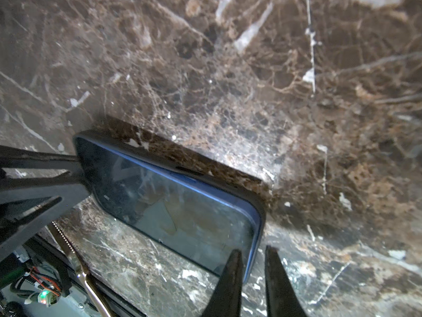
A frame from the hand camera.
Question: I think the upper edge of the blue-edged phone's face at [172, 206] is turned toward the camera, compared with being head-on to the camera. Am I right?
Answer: yes

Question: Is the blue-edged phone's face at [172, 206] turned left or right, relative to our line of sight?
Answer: left

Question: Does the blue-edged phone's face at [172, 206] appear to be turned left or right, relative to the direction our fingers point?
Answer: left

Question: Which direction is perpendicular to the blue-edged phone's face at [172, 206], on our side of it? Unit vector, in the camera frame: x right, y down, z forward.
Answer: [-0.54, 0.41, -0.74]

